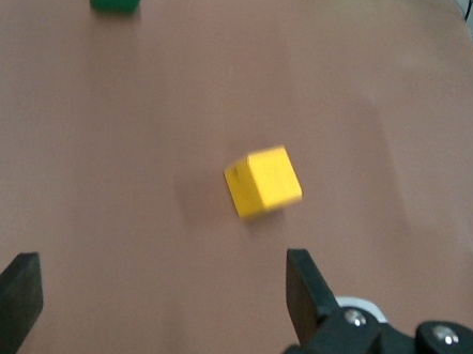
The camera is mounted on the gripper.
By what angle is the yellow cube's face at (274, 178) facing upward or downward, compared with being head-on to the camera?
upward by 20°
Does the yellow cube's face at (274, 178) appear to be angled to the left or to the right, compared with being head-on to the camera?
to the right
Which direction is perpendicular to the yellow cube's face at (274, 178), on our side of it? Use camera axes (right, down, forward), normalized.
x=0.48, y=-0.28, z=-0.83
